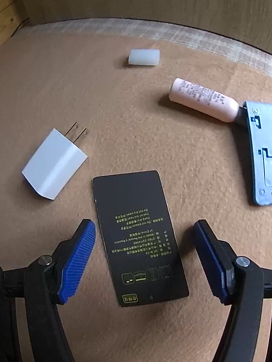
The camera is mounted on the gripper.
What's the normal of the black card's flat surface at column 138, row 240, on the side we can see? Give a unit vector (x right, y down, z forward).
[-0.21, -0.27, -0.94]
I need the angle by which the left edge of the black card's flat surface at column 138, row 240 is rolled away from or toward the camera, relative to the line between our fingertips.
10 degrees away.
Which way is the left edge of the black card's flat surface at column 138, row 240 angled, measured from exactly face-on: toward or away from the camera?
Away.
